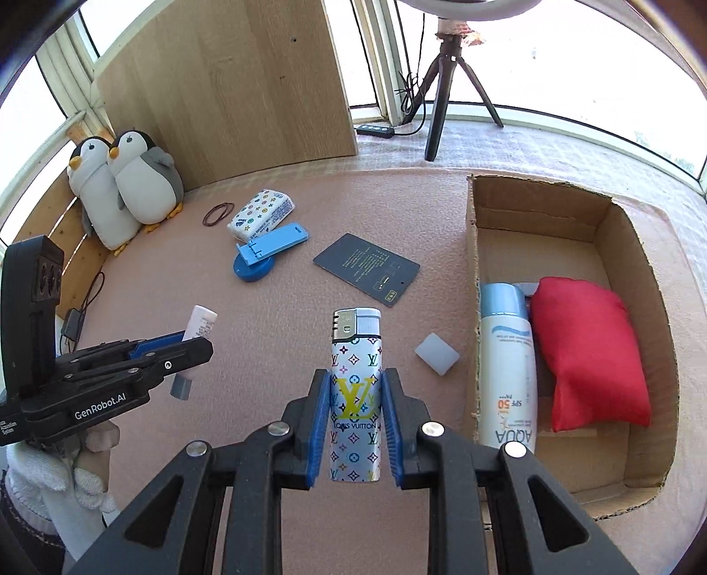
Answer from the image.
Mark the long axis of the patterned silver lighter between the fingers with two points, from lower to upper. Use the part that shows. (355,482) and (357,308)
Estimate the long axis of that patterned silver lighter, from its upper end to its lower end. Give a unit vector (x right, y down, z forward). [-0.01, 0.92, -0.39]
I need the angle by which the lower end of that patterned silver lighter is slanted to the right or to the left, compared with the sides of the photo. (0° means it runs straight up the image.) To the left by 1 degree
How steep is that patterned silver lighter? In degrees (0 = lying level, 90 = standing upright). 10 degrees
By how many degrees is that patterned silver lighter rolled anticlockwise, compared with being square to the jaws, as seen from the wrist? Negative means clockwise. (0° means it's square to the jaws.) -1
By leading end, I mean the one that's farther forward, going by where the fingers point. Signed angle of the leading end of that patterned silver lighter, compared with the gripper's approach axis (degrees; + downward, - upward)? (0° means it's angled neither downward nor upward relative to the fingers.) -56
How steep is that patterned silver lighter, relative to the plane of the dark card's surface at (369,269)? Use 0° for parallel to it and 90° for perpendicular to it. 10 degrees
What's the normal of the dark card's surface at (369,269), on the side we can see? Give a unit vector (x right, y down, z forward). [-0.23, -0.53, -0.81]
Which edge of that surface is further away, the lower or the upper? The upper edge
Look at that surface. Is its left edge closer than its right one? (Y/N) N
